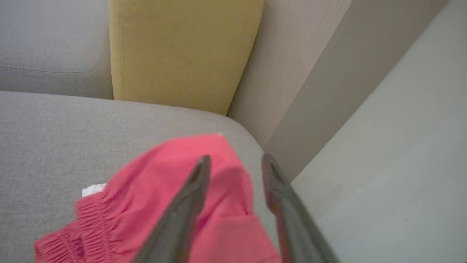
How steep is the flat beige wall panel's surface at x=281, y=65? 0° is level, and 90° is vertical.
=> 88°
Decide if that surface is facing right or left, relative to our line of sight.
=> Left
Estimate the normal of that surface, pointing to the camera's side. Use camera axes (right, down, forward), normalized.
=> x=-0.84, y=-0.01, z=-0.54
